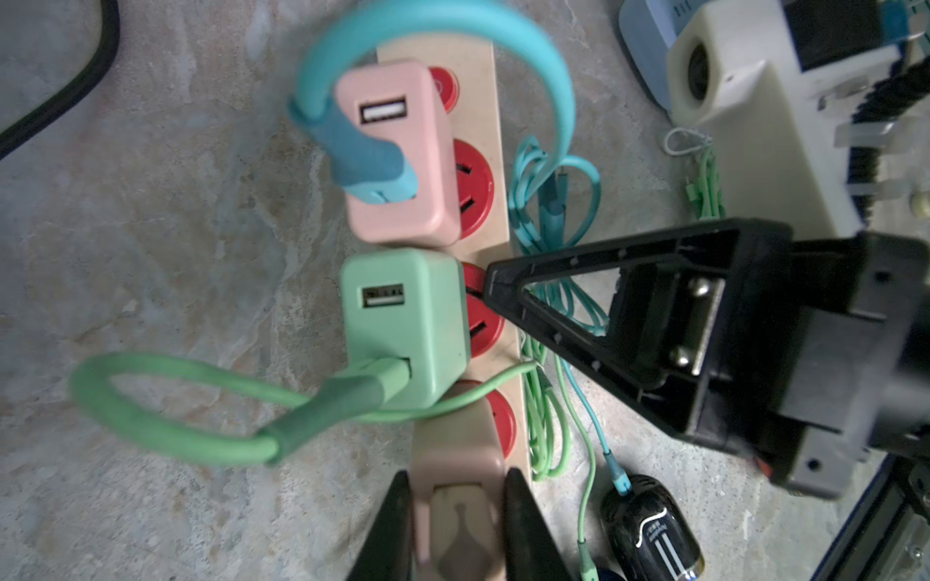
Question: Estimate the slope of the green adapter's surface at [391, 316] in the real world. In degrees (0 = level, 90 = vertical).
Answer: 20°

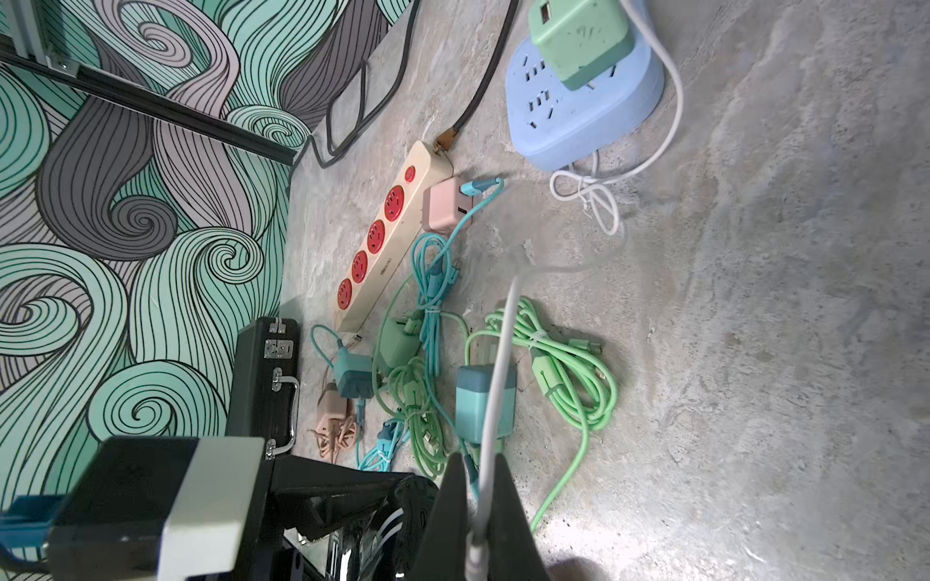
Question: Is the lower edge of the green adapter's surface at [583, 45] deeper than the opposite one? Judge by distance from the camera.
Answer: Yes

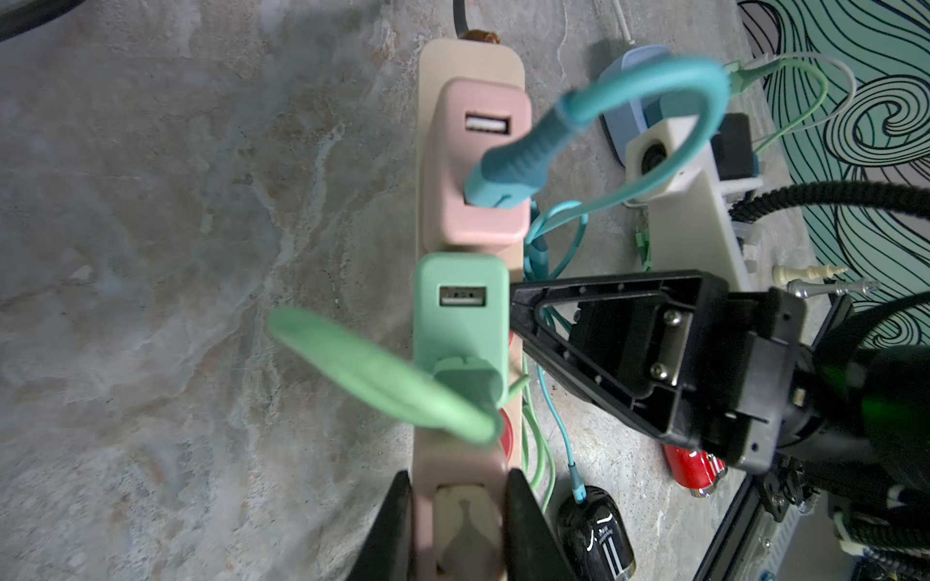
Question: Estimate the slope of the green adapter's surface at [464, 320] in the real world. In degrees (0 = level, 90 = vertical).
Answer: 23°

